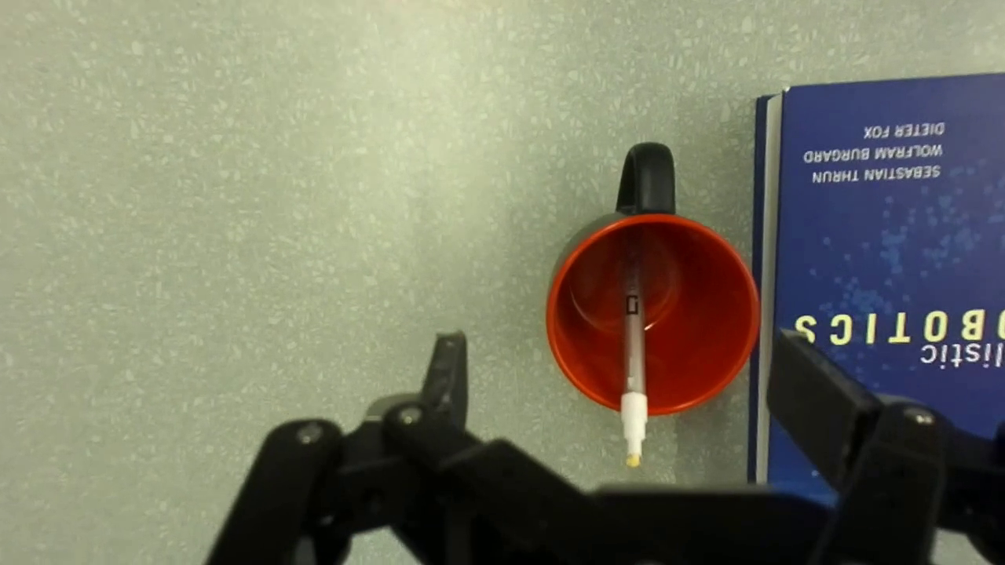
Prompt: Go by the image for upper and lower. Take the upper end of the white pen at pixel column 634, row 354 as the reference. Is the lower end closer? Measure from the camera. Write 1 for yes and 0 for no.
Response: 1

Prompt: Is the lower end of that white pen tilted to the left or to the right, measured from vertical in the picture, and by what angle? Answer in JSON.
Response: {"direction": "right", "degrees": 1}

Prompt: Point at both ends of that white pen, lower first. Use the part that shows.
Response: column 635, row 466 and column 632, row 247

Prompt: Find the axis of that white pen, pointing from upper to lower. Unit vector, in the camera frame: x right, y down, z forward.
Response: x=-0.12, y=0.81, z=-0.58

